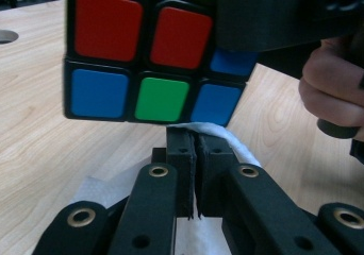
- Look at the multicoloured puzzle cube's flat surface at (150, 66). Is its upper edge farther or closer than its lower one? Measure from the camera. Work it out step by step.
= Normal (right, down, forward): (0.28, 0.60, -0.75)
Result: Closer
